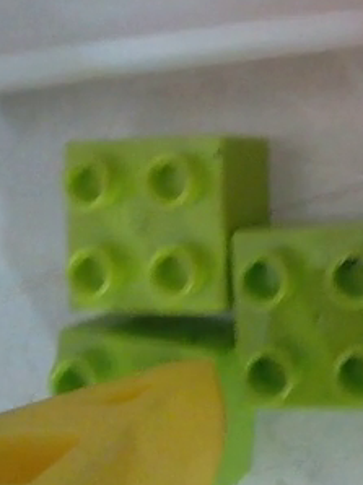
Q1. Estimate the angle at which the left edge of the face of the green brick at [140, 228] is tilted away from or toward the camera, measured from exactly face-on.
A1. away from the camera by 35 deg

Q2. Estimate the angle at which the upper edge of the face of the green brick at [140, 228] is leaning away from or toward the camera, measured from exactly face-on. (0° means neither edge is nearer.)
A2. toward the camera by 5 deg

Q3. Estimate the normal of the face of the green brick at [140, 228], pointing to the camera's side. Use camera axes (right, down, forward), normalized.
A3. [-0.53, 0.10, -0.84]

